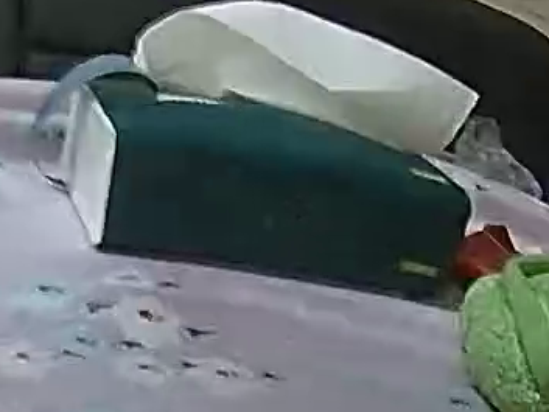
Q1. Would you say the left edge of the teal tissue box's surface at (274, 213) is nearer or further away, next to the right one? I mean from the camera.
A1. Nearer

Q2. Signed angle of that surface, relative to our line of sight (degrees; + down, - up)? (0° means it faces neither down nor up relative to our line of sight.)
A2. 15

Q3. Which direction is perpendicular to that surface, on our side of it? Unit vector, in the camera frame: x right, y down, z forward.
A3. [0.29, 0.24, -0.93]

